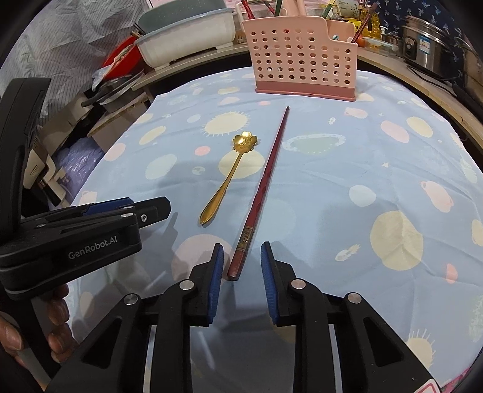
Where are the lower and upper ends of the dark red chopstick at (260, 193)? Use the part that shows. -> (231, 280) and (288, 106)
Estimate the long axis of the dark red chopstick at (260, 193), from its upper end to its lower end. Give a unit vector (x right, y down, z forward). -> (-0.31, 0.77, -0.56)
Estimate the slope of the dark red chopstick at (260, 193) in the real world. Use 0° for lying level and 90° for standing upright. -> 1°.
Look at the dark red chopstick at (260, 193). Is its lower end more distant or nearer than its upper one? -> Nearer.
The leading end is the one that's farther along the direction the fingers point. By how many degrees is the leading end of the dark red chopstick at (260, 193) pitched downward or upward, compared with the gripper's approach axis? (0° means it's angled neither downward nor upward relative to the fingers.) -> 41° upward.
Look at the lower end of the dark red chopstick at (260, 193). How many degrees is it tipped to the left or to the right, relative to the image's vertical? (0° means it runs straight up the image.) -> 18° to the left.
